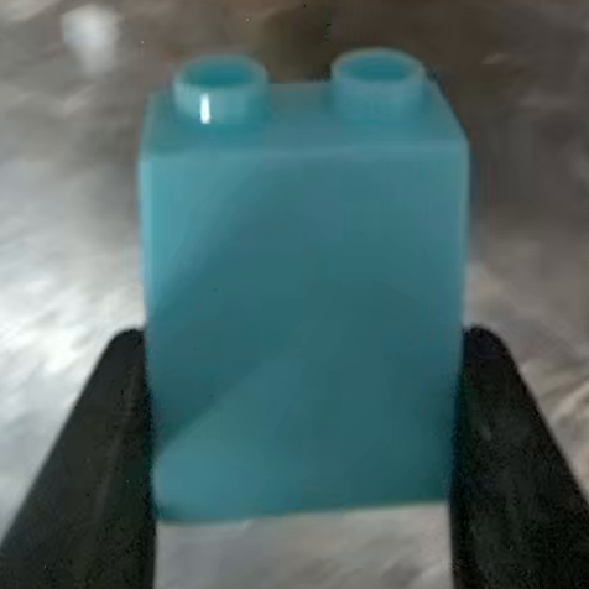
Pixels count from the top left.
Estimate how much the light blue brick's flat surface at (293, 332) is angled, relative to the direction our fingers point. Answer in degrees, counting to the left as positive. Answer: -3
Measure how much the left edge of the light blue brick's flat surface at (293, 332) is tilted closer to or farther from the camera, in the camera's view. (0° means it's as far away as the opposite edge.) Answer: Closer to the camera by 4°.
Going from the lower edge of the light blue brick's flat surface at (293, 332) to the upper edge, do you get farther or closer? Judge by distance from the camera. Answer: Closer.
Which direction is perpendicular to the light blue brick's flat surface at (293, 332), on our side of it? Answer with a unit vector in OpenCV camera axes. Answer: [0.06, 0.56, -0.82]
